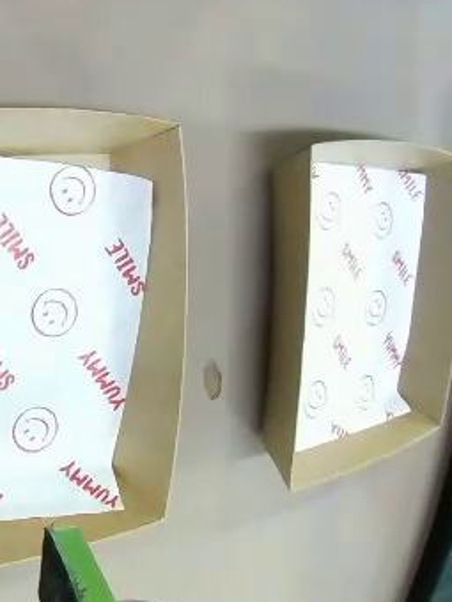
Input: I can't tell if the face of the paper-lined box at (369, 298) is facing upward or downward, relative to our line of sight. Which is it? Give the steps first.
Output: Normal (right, down, forward): [0.63, 0.18, -0.76]
Result: Downward
